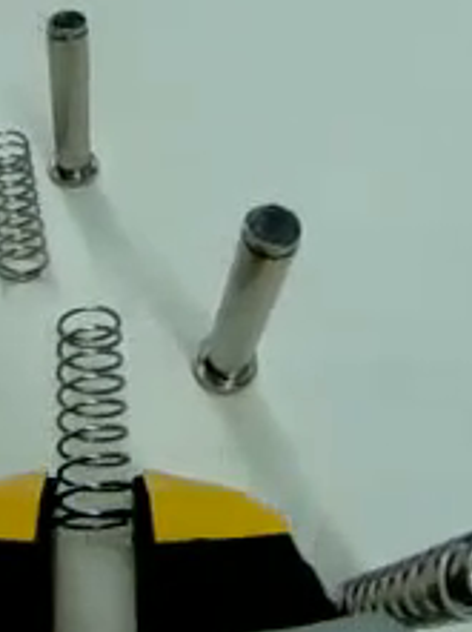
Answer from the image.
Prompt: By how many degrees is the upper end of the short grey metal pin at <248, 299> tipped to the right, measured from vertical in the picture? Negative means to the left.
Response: 19

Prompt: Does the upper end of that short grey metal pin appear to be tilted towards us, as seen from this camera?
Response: Yes

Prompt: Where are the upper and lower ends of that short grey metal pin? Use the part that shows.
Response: <279, 206> and <214, 390>

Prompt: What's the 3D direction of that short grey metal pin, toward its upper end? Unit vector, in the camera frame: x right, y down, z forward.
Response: [0.18, -0.53, -0.83]

